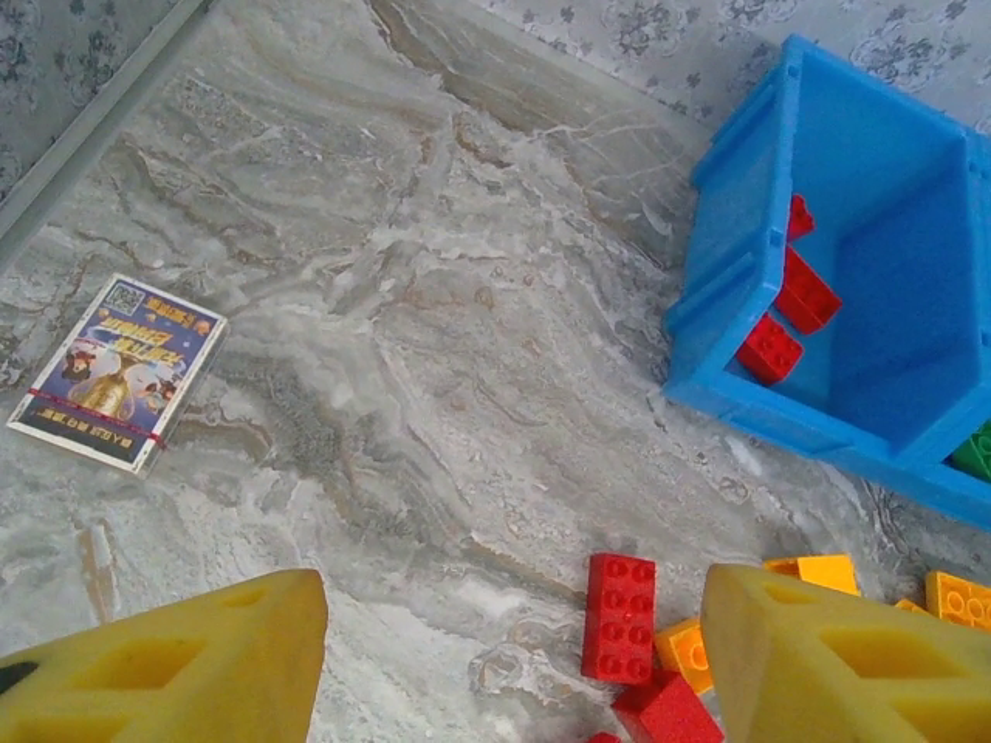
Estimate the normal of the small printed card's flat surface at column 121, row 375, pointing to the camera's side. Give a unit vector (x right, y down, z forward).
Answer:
x=0.28, y=-0.34, z=-0.90
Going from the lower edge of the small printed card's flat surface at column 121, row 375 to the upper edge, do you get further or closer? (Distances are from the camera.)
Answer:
Further.
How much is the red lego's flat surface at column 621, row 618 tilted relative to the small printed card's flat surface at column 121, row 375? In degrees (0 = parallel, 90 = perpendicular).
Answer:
4°.
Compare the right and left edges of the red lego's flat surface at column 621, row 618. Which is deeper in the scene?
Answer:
The right edge.
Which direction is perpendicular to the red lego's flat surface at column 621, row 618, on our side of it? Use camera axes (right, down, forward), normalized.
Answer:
x=0.22, y=-0.32, z=-0.92
